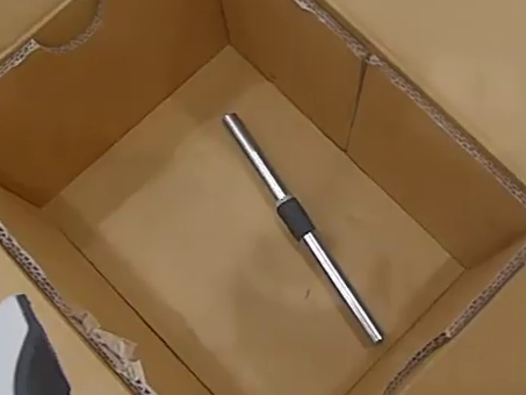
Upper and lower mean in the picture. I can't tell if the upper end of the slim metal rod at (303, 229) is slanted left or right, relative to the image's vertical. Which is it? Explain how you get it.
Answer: Ends: upper (226, 114); lower (379, 343)
Result: left
